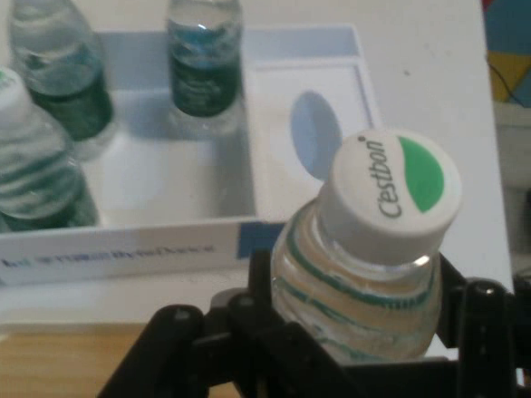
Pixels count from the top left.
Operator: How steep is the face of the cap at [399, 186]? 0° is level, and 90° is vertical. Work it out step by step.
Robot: Normal (right, down, forward): x=0.10, y=-0.57, z=-0.81
Up: x=0.09, y=-0.52, z=-0.85
Result: 4 degrees
